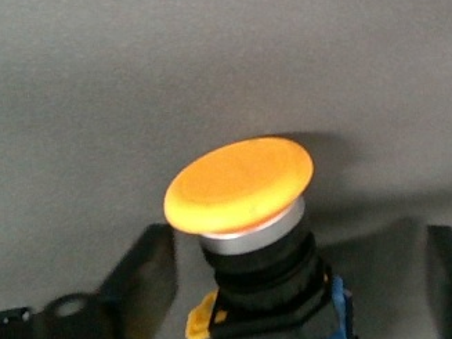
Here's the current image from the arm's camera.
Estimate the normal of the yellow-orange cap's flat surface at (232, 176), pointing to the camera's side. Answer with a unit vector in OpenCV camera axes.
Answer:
(-0.30, -0.79, -0.54)
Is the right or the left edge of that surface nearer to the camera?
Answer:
The right edge.
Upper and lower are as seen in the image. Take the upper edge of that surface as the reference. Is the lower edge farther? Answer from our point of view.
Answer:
No.
